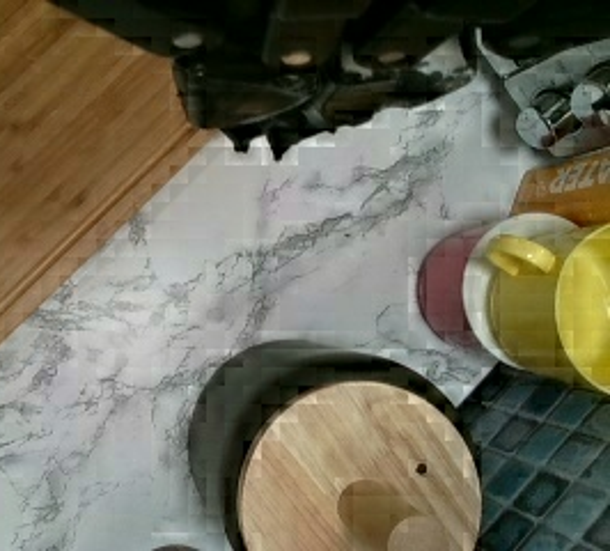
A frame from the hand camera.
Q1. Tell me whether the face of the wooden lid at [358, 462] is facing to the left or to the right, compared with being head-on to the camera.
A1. Right

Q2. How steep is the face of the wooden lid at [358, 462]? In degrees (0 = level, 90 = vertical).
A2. 3 degrees

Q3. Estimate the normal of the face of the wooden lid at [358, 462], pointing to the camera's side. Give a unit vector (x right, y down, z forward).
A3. [0.33, -0.02, -0.94]

